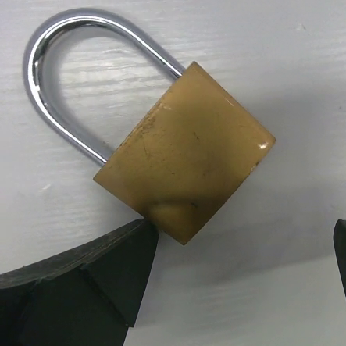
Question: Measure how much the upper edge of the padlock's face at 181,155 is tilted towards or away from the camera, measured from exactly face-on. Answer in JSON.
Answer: {"direction": "towards", "degrees": 8}

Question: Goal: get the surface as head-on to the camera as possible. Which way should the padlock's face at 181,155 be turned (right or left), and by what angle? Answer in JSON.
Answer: {"turn": "right", "degrees": 3}

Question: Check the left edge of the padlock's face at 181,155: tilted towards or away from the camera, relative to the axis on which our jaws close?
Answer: Towards

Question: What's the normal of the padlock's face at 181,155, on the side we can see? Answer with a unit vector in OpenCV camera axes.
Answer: (-0.08, 0.19, -0.98)

